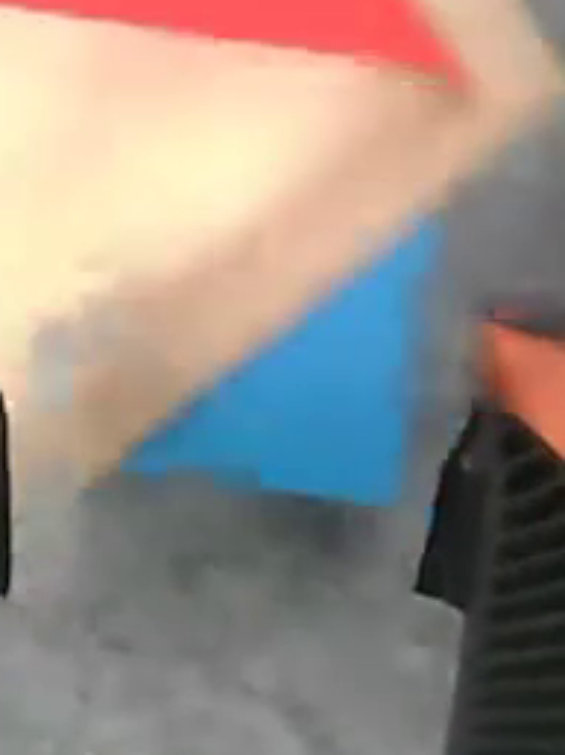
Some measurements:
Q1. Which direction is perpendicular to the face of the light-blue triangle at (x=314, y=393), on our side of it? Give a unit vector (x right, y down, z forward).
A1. (0.21, 0.22, -0.95)

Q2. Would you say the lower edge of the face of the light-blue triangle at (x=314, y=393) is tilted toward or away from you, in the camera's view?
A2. Away.

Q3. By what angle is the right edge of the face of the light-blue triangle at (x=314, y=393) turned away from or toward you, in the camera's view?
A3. Away by 14°.

